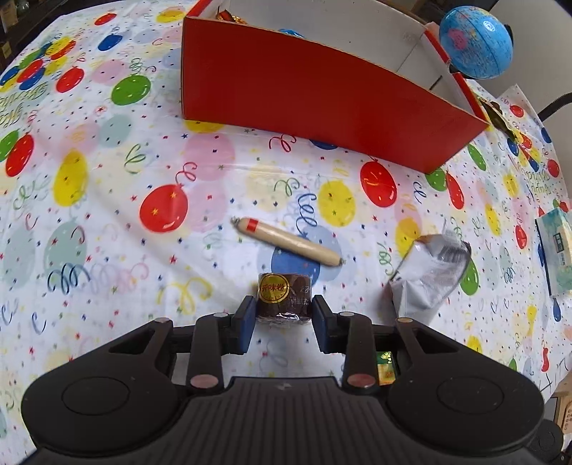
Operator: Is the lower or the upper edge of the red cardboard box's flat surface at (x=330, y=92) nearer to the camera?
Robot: the upper edge
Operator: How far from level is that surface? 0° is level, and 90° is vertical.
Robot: 85°
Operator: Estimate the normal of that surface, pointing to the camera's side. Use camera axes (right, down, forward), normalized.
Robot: x=-0.06, y=0.95, z=-0.30
